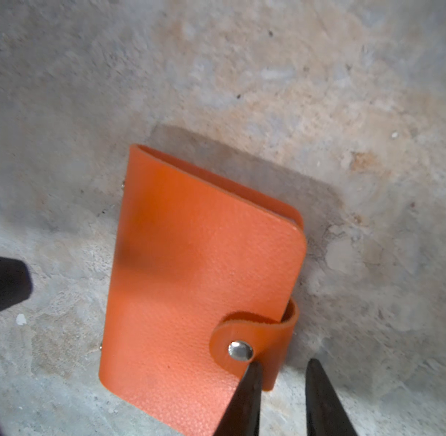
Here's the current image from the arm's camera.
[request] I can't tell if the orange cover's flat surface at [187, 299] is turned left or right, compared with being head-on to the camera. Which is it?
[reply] Left.
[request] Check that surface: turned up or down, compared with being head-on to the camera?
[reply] Down.
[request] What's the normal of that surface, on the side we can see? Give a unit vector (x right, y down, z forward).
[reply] (-0.45, 0.18, -0.87)
